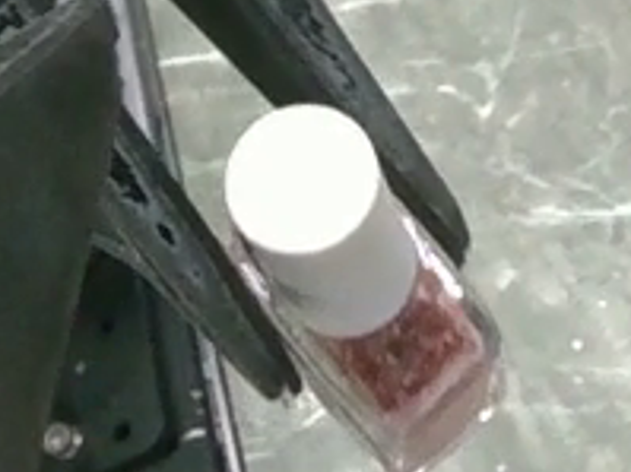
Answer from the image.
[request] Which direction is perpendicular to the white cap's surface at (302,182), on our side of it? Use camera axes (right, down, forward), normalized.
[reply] [-0.20, -0.28, -0.94]
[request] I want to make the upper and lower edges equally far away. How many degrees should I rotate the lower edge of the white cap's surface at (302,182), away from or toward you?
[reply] Turn it away from me by 19 degrees.
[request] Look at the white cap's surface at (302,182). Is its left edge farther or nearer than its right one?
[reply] Farther.
